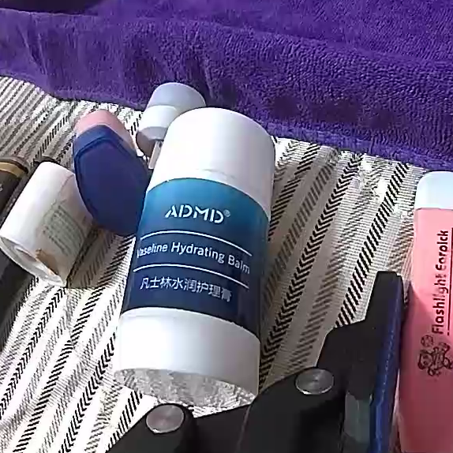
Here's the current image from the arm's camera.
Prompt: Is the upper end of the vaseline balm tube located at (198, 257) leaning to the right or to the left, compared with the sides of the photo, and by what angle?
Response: to the right by 8 degrees

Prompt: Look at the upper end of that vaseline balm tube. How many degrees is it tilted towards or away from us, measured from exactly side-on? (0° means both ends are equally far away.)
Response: away from us by 29 degrees

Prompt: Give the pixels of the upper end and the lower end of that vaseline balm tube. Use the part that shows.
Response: (227, 109) and (183, 407)

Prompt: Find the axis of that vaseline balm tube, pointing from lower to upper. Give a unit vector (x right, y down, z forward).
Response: (0.13, -0.85, 0.51)

